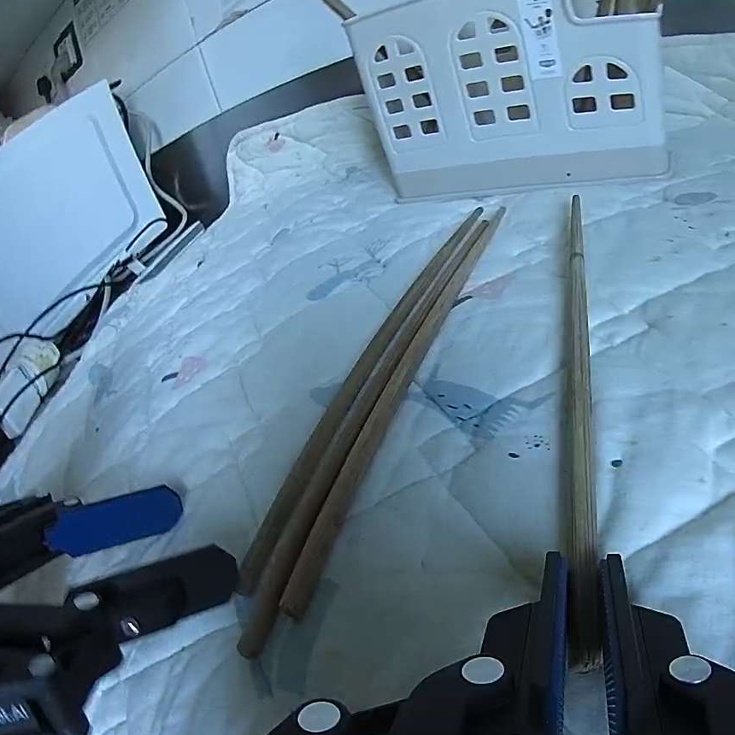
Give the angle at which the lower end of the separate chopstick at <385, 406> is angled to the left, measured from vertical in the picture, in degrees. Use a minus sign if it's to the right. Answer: 28
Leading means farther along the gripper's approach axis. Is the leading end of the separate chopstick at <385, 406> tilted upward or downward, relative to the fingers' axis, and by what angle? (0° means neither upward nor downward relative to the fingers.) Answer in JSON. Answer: {"direction": "up", "degrees": 36}
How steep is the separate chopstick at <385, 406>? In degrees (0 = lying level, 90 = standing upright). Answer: 0°.
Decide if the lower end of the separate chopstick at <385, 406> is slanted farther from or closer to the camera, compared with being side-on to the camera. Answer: Closer.
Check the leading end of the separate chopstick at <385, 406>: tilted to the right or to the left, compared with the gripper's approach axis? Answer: Right.
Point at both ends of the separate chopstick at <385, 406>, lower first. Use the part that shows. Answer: <290, 614> and <503, 208>
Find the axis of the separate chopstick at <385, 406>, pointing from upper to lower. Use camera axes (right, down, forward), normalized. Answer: [-0.42, 0.68, -0.61]
